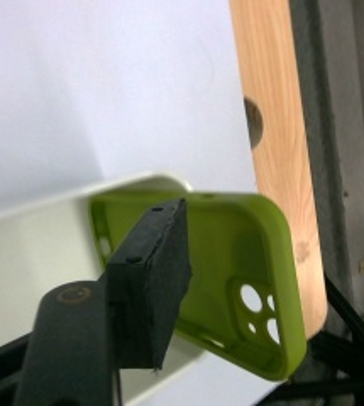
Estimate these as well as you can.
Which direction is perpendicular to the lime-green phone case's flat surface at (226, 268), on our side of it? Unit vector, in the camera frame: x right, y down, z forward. x=-0.80, y=0.31, z=-0.51
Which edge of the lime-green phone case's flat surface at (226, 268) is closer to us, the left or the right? right
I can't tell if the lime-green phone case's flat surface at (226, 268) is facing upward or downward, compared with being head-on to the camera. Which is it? down
